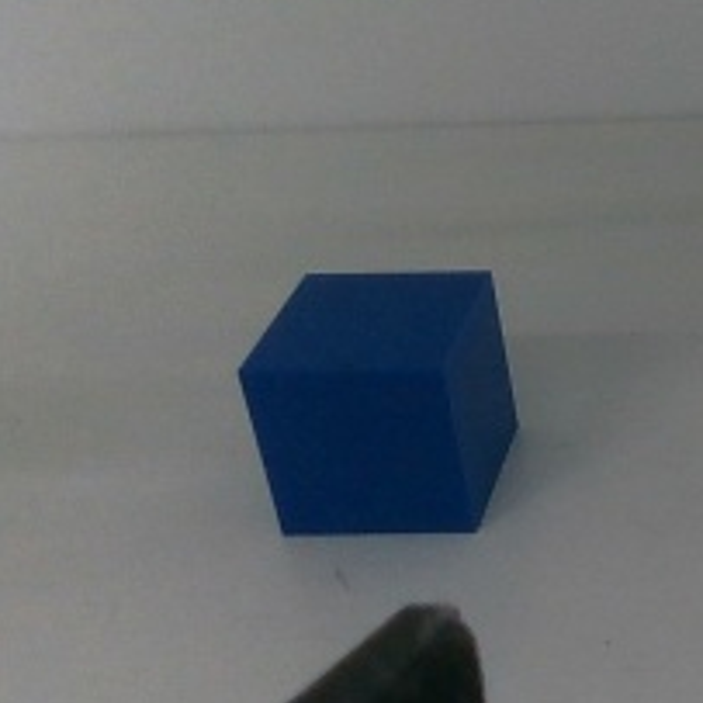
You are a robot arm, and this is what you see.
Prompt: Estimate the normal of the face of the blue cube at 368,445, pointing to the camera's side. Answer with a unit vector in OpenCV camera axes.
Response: x=-0.27, y=0.54, z=-0.80

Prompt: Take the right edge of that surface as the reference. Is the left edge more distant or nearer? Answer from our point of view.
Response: more distant

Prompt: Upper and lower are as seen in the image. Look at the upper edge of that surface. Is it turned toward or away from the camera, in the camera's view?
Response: toward the camera

